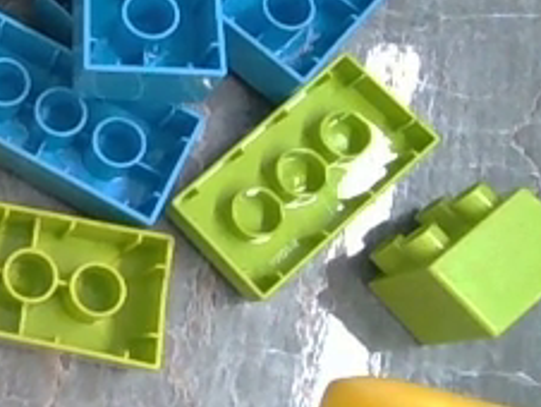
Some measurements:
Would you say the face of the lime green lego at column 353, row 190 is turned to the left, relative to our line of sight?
no

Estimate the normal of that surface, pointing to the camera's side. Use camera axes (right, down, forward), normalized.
(0.36, -0.16, -0.92)

